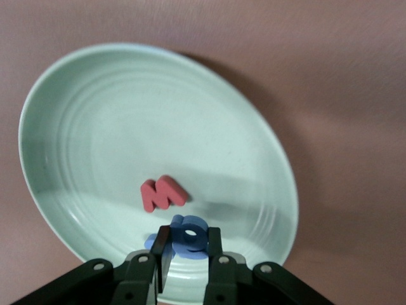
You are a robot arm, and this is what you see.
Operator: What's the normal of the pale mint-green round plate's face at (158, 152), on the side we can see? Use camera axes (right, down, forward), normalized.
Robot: [-0.28, 0.41, -0.87]
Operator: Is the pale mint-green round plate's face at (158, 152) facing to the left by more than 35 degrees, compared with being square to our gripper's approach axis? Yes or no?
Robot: no
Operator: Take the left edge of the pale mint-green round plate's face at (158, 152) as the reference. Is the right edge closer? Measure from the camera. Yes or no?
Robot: yes
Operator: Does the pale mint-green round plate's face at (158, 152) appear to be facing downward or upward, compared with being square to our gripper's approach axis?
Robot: downward
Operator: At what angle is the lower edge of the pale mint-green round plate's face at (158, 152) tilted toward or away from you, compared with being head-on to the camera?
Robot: 27 degrees away from me
